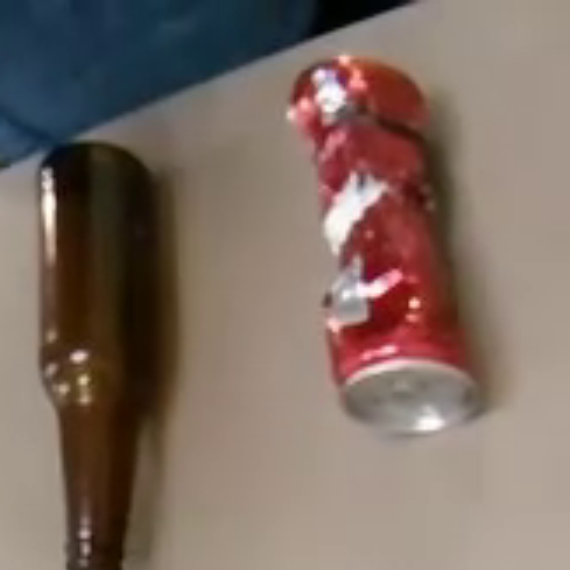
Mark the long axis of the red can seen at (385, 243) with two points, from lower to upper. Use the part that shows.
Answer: (405, 431) and (351, 56)
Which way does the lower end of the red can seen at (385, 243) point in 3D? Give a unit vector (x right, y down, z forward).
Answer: [0.03, 0.89, -0.46]
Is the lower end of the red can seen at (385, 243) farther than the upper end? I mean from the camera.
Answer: no
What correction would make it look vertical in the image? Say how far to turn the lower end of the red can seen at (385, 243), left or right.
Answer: turn it 8° left
